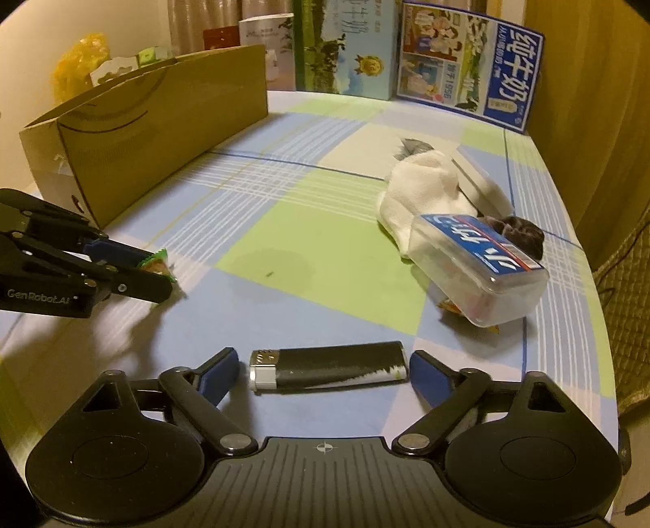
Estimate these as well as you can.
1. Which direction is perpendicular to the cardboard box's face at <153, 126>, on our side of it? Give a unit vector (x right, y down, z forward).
[0.91, 0.31, -0.26]
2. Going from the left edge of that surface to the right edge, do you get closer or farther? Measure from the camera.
farther
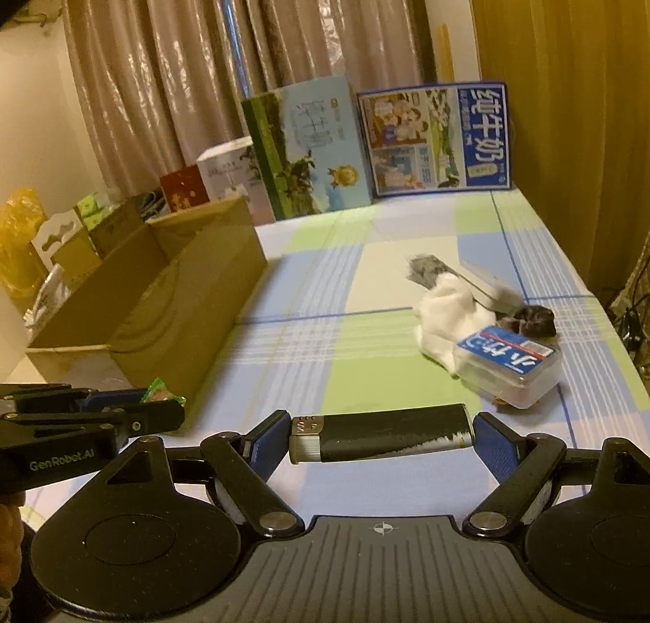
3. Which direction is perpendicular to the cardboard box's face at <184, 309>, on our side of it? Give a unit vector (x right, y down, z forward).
[0.95, -0.05, -0.30]
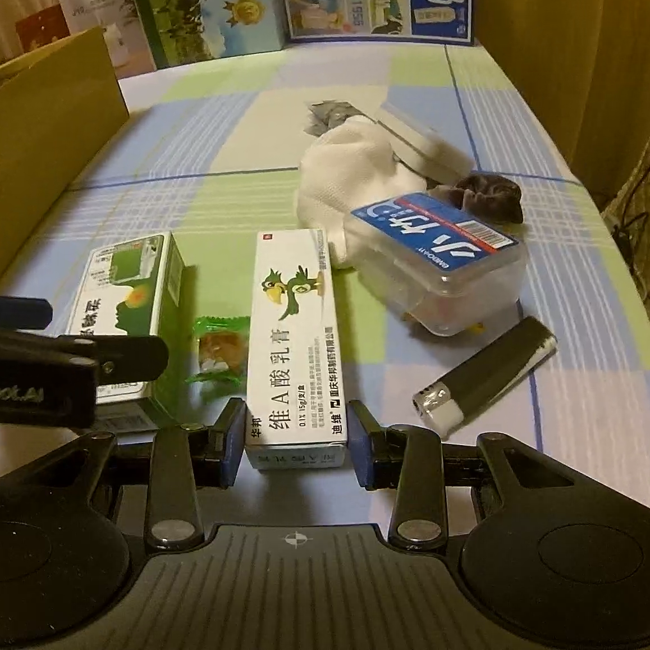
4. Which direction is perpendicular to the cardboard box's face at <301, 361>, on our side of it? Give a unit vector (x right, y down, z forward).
[-0.05, -0.59, -0.80]
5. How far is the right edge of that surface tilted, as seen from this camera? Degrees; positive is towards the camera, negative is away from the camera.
6
